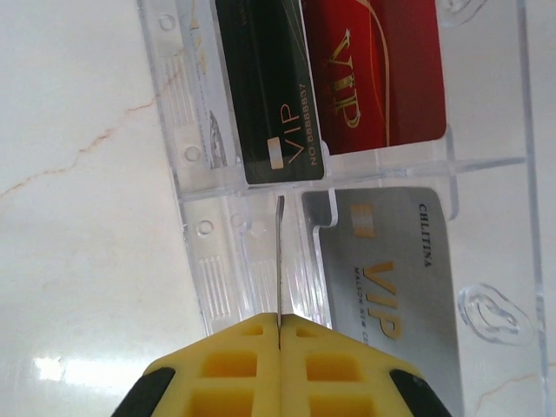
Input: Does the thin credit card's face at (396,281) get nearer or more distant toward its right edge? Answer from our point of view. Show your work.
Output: Normal (right, down, forward): [-0.78, 0.23, -0.58]
Result: Nearer
